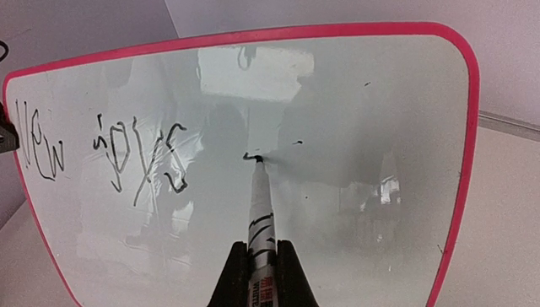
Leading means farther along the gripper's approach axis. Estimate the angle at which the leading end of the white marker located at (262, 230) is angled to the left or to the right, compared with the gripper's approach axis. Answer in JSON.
{"direction": "left", "degrees": 1}
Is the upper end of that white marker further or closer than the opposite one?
Further.
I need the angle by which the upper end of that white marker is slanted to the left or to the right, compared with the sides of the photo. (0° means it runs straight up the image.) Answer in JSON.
{"direction": "left", "degrees": 1}
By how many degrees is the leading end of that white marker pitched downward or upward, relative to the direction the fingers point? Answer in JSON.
{"direction": "down", "degrees": 12}
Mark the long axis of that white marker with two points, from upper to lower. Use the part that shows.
(260, 153) and (263, 306)
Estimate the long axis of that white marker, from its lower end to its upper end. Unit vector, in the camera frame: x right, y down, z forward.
[-0.04, -0.39, 0.92]
